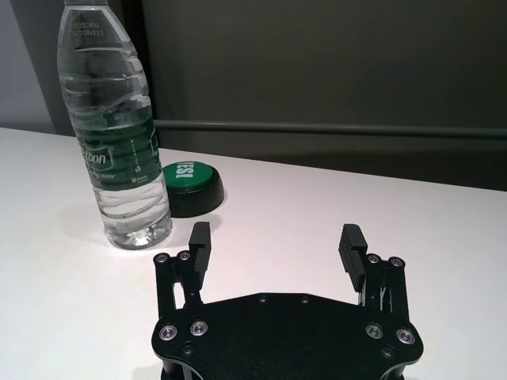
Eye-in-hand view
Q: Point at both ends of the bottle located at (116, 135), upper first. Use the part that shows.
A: (81, 0) and (144, 248)
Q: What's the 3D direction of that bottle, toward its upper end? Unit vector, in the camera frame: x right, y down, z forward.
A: x=-0.03, y=-0.87, z=-0.48
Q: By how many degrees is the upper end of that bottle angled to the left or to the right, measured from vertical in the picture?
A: to the left by 14°
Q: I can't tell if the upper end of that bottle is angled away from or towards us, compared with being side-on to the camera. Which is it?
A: towards us
